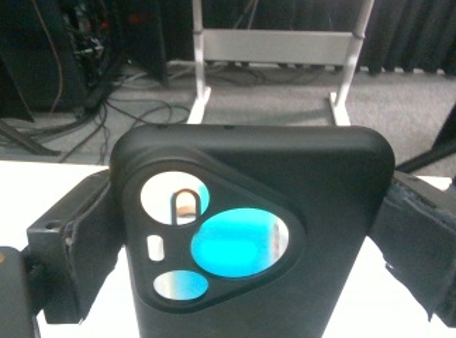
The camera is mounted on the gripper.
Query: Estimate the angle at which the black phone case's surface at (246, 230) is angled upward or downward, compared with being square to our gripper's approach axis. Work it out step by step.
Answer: Normal (right, down, forward): [0.10, 0.42, -0.90]
Fingers: [-0.04, -0.31, 0.95]
Result: 7° down
